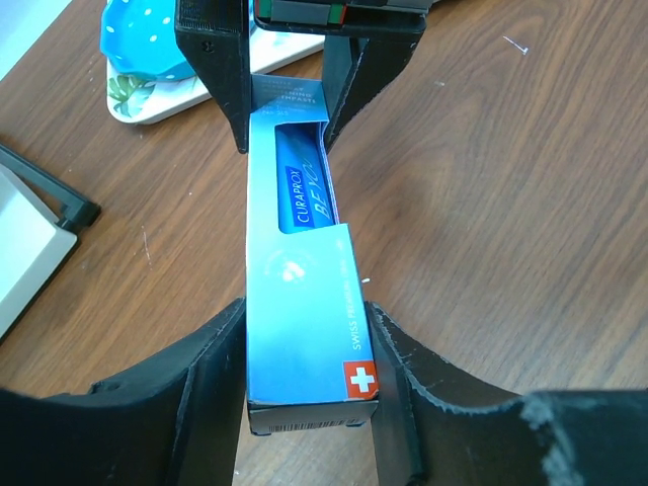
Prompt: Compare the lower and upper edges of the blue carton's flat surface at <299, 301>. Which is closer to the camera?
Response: the lower edge

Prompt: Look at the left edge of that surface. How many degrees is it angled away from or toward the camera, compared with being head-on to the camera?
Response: toward the camera by 3°

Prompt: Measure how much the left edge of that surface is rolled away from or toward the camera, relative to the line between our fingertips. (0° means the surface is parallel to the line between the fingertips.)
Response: toward the camera by 6°

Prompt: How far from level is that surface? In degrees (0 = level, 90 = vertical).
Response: 28°

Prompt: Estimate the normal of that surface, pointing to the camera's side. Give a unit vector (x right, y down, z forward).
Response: [0.10, -0.57, -0.81]

